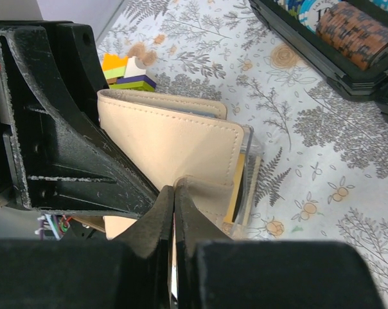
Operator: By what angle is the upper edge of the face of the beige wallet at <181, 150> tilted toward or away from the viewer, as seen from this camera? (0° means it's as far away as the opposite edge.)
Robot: Toward by 26 degrees
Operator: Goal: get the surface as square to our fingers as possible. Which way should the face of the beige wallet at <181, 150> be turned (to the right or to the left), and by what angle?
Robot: Turn it right by 20 degrees
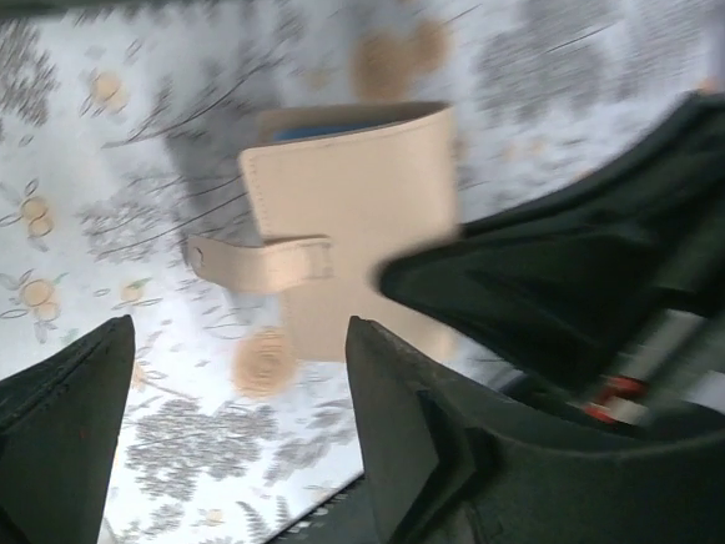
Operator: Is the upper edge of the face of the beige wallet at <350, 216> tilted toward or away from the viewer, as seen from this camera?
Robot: Toward
